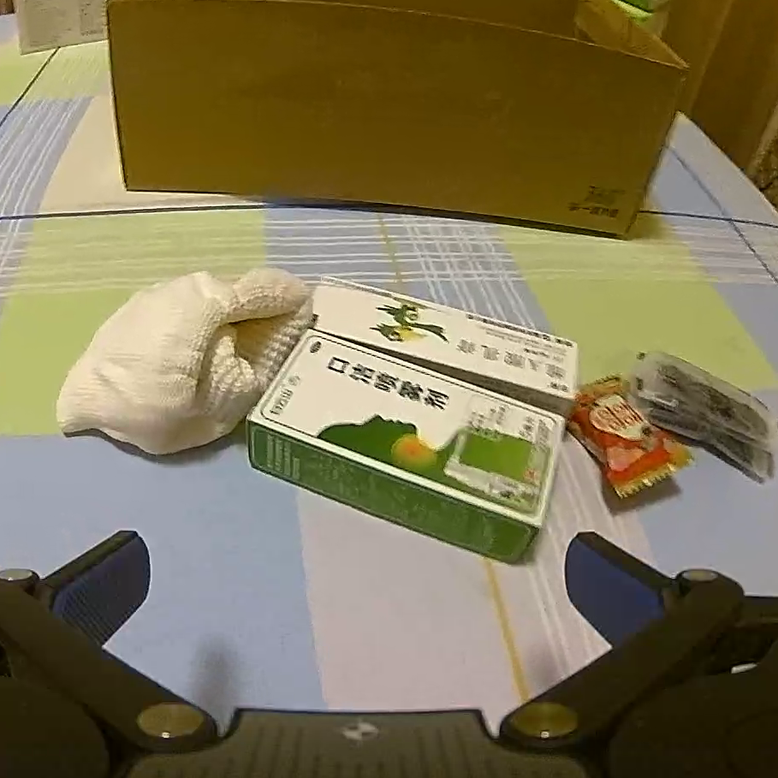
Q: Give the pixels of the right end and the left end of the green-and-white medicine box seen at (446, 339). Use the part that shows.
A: (579, 383) and (313, 297)
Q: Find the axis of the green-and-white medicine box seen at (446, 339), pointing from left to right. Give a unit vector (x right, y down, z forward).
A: [0.94, 0.31, -0.13]
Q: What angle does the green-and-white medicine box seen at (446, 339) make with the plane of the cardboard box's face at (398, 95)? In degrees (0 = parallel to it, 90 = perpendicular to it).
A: 21°.
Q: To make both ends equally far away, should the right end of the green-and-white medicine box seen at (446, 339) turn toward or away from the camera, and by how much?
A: Turn it 4° away from the camera.
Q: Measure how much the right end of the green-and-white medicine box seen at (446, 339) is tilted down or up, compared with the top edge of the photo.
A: 18° down.
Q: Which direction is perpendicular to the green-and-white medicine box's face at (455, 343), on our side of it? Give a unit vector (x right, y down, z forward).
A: [0.11, -0.67, -0.74]
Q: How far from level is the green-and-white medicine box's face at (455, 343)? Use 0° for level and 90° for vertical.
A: 2°.
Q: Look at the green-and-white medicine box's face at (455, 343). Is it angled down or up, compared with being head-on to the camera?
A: Up.
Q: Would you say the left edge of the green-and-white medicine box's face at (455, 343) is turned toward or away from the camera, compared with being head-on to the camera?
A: Toward the camera.
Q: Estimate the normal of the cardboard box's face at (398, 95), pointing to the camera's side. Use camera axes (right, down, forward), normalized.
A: [0.03, 0.79, -0.61]
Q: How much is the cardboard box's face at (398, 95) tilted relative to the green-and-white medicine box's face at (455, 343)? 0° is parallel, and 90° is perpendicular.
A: 86°.
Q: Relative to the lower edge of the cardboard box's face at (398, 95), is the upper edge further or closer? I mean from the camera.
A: Closer.
